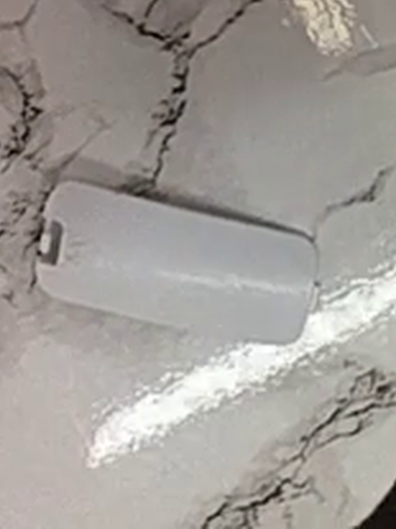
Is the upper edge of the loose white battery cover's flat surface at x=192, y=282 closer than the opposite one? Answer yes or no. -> Yes
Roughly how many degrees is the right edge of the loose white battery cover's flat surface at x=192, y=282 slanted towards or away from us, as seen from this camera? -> 7 degrees away
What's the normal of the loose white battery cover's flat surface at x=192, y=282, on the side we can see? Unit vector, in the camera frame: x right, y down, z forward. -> (0.12, 0.36, -0.93)
